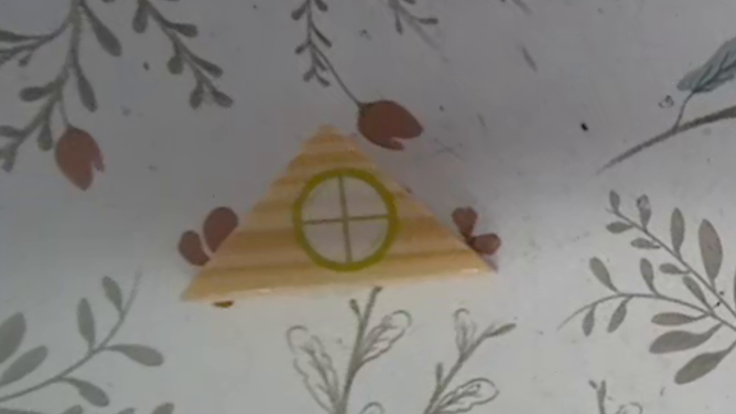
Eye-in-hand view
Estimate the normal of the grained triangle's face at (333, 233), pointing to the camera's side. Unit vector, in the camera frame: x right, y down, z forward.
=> x=-0.22, y=-0.07, z=-0.97
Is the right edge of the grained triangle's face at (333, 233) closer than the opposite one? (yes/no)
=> Yes.
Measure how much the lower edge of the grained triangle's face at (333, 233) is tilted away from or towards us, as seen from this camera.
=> Towards by 3°.
